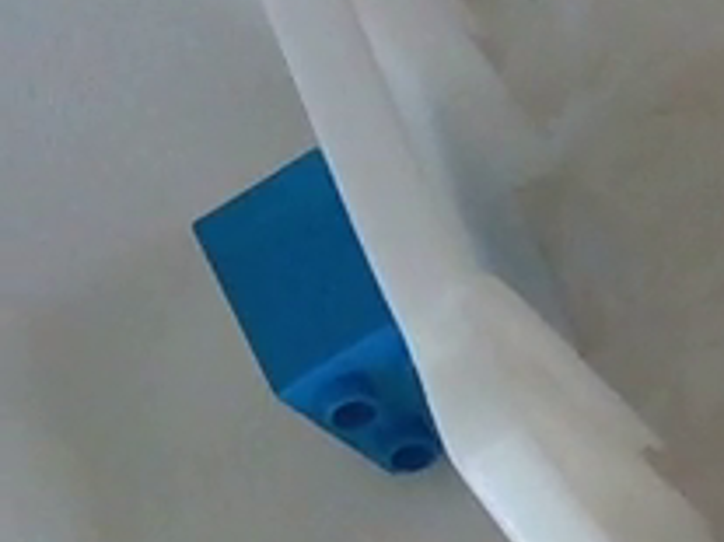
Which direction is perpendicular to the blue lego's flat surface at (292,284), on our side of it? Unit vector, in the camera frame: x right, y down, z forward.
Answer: [-0.55, -0.44, -0.71]
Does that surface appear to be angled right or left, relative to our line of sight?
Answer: left
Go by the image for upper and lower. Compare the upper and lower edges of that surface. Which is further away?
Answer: upper
